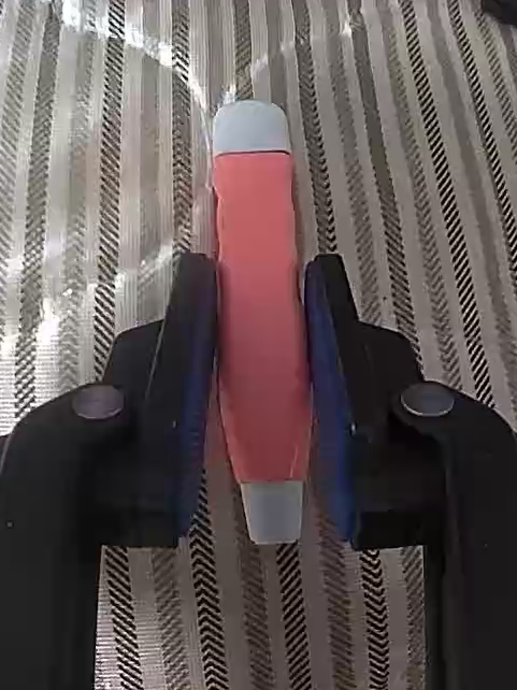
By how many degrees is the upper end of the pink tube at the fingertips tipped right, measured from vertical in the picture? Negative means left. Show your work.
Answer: Ends: upper 247,100; lower 278,545
Result: -4
